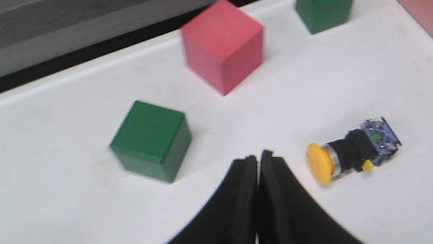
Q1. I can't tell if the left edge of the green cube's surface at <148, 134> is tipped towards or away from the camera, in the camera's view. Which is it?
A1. away

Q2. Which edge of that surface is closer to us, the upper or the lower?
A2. lower

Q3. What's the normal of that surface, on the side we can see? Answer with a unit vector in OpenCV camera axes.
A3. (-0.11, -0.43, -0.90)

